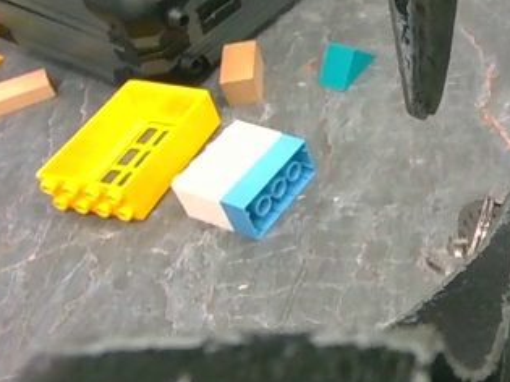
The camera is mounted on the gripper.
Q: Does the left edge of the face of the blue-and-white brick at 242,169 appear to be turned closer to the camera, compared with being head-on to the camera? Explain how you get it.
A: Normal (right, down, forward): (-0.30, -0.66, -0.69)
Result: No.
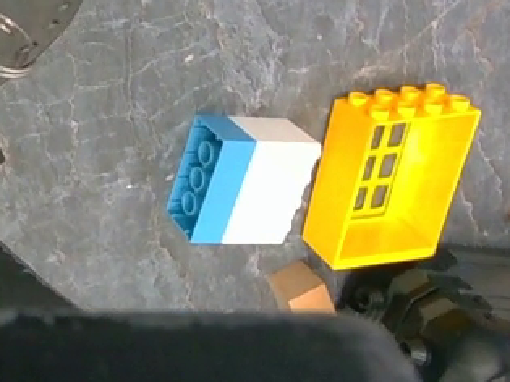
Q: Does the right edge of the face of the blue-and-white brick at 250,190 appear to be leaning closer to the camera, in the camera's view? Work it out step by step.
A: Normal (right, down, forward): (0.50, 0.51, -0.70)
Result: No.
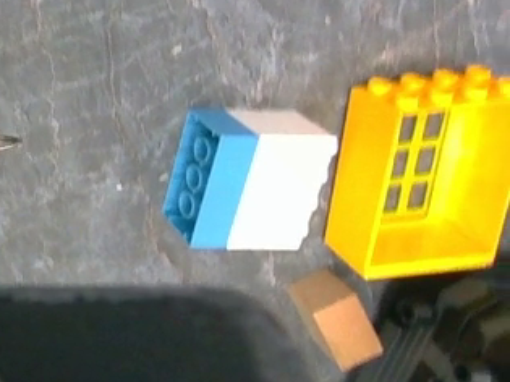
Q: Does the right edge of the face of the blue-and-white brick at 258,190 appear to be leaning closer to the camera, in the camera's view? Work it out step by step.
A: Normal (right, down, forward): (0.50, 0.48, -0.72)
Result: No.
